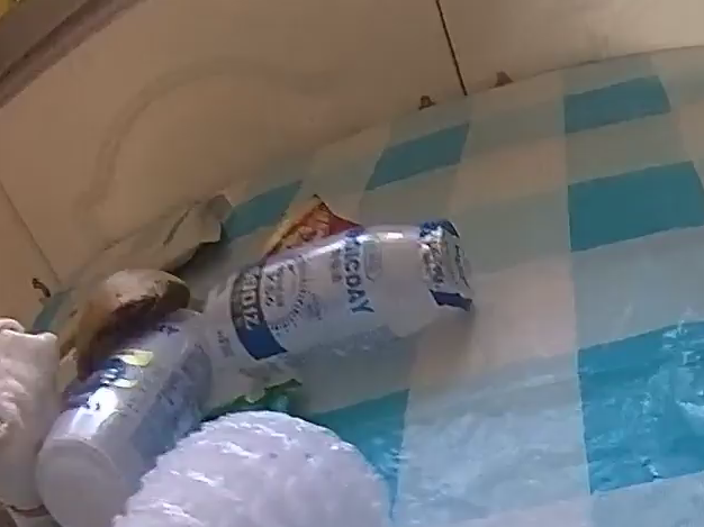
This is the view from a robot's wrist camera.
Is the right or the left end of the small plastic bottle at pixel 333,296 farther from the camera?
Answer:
The left end.
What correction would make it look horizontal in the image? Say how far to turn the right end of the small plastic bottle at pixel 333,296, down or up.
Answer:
Turn it down by 17°.
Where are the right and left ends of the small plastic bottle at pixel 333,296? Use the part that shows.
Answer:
464,259 and 205,339
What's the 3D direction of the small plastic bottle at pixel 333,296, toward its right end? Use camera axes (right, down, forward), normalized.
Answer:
(0.91, -0.25, -0.34)
